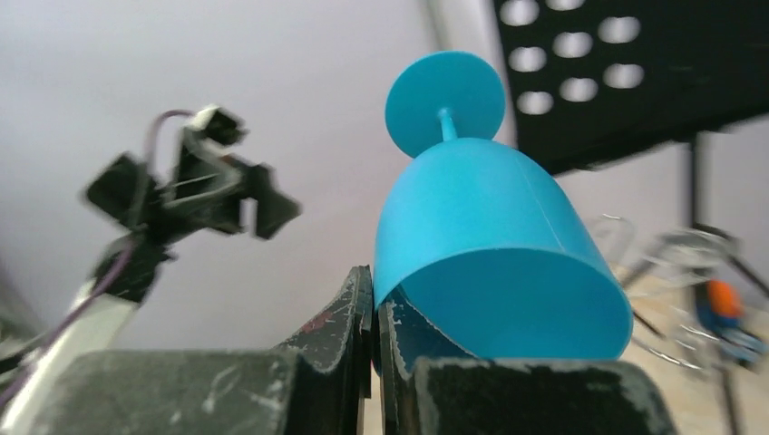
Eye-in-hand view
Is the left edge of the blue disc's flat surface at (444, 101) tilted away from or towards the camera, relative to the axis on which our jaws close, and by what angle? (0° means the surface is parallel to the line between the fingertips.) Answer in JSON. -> {"direction": "none", "degrees": 0}
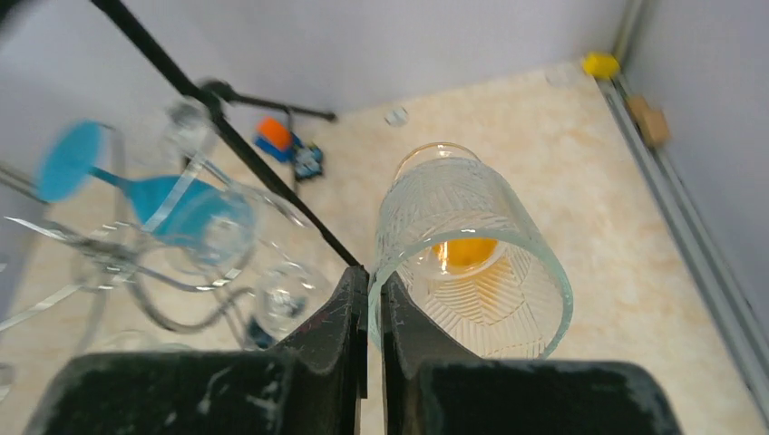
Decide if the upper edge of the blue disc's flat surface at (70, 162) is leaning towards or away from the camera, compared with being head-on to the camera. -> Away
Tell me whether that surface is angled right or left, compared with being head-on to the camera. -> Left
